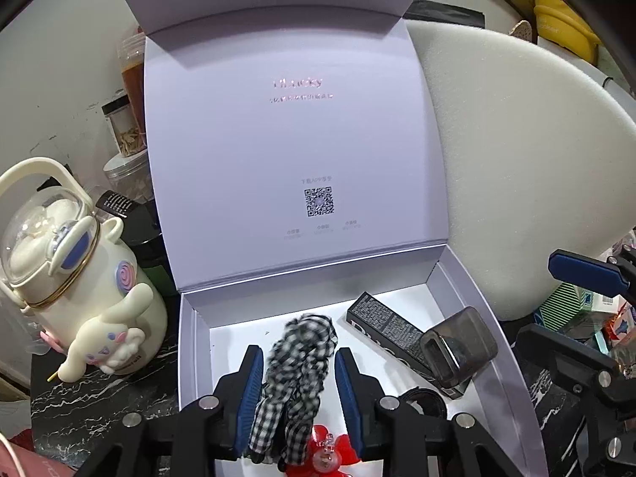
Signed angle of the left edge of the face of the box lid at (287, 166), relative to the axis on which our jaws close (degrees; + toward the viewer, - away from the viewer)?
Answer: 7
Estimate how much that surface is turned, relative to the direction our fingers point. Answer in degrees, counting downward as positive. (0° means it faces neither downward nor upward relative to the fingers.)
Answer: 3
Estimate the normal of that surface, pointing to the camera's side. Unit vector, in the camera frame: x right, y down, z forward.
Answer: x=0.21, y=0.14, z=-0.97
